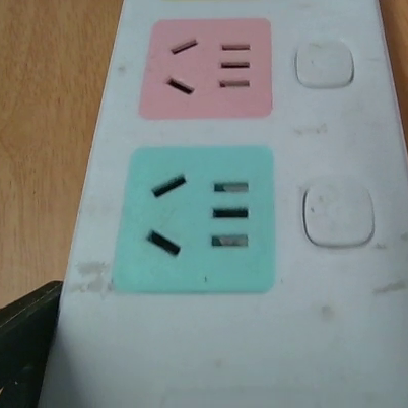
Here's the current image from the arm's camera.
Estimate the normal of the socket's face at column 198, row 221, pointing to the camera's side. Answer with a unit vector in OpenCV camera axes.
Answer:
(-0.15, -0.34, -0.93)
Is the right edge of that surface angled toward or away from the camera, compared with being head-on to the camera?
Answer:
Toward
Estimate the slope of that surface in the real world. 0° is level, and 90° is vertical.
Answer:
0 degrees
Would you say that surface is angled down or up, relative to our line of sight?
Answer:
Up
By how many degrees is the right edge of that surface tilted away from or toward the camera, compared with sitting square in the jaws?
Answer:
Toward by 1 degree
